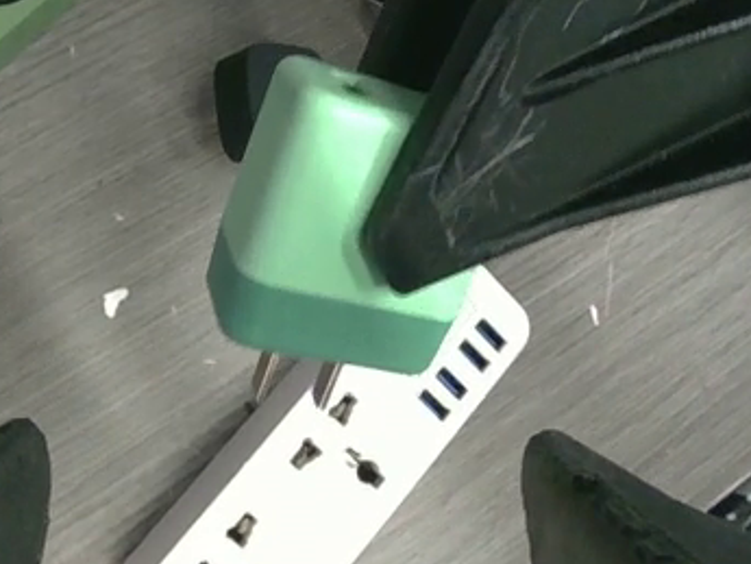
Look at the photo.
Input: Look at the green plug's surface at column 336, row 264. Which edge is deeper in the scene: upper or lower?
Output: lower
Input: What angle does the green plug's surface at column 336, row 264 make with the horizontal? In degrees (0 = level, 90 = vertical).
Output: 31 degrees
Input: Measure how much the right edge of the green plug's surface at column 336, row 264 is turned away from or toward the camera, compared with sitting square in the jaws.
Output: 10 degrees away
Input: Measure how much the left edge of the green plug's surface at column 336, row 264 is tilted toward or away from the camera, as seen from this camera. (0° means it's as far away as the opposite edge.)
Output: 14 degrees toward
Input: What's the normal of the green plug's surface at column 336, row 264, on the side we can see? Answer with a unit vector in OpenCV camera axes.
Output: x=0.25, y=0.45, z=-0.86
